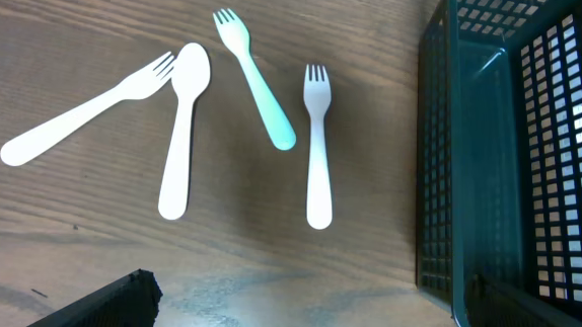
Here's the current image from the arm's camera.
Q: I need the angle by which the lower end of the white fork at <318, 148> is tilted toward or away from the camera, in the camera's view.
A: Toward the camera by 18°
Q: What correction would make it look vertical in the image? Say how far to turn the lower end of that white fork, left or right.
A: Turn it left by 1°
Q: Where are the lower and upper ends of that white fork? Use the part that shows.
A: <319, 229> and <317, 65>
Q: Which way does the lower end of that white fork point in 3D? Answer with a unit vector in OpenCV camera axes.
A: [-0.01, 0.97, -0.24]
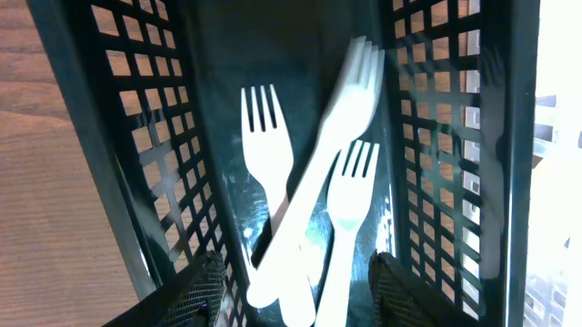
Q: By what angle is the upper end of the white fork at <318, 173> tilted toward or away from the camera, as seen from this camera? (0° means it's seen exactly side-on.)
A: Toward the camera by 16°
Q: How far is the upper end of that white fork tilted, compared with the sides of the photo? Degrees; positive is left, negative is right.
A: -26
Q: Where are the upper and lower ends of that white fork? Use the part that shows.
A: <381, 44> and <256, 301>
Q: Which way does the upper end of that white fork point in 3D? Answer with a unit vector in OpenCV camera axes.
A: [0.40, -0.88, -0.24]
